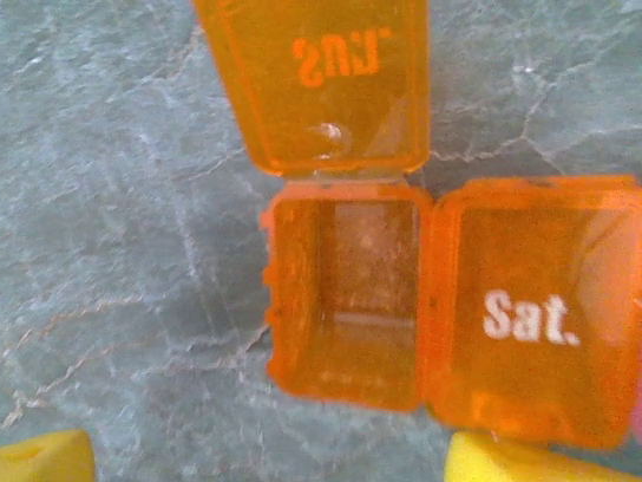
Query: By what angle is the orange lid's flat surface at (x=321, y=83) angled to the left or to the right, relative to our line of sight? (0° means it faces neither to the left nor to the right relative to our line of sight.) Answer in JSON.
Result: {"direction": "left", "degrees": 13}
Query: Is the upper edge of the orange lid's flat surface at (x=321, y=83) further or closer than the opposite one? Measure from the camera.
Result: Closer.
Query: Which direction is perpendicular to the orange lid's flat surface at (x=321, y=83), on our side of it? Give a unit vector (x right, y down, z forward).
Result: [-0.20, 0.73, -0.66]
